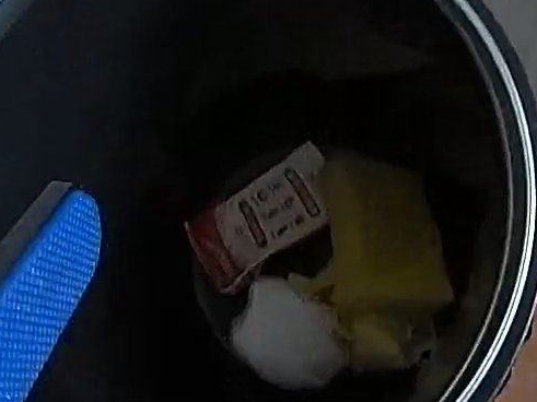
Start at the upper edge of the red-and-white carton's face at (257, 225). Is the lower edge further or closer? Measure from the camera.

closer

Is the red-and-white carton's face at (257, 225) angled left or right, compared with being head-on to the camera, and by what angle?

24 degrees left

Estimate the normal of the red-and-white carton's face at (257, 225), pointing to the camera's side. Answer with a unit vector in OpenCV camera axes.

[-0.39, -0.17, -0.90]

